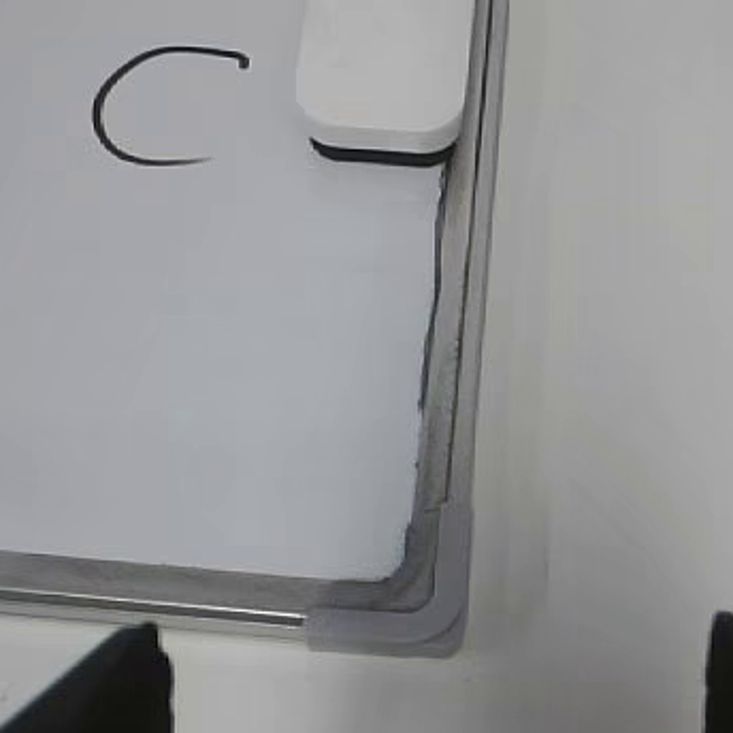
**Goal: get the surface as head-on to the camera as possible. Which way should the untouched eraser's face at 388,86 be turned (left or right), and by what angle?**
turn it 3 degrees right

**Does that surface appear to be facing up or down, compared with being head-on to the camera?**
up

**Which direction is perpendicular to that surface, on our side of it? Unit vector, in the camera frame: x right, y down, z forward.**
[-0.07, -0.49, -0.87]

